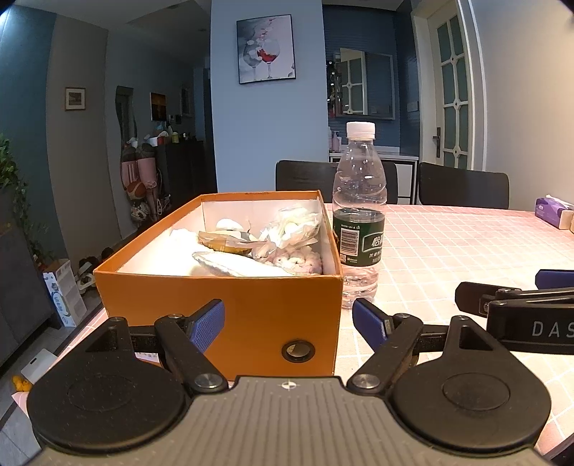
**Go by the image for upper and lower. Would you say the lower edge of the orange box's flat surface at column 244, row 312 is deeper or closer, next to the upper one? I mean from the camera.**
deeper

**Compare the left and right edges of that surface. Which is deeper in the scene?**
the left edge

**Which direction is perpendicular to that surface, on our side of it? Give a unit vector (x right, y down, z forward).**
(-0.08, 0.35, -0.93)

